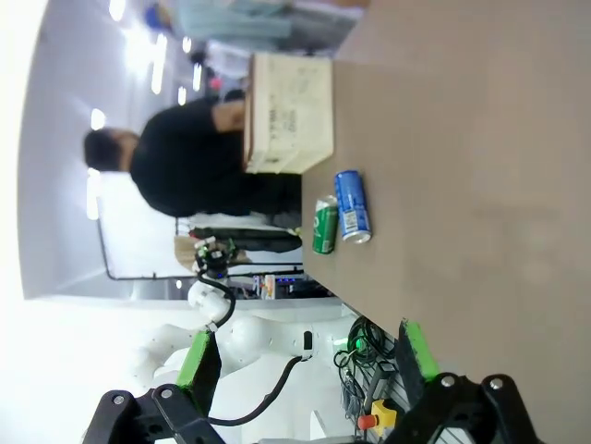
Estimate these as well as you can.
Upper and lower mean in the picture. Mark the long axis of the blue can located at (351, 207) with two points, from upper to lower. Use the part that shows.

(346, 170) and (357, 243)

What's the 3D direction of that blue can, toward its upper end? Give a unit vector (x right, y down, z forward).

(-0.07, -0.92, 0.39)

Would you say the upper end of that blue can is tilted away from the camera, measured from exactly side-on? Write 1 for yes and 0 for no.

1

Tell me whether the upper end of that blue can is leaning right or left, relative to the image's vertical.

left

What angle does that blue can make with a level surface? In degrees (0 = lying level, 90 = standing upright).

0 degrees

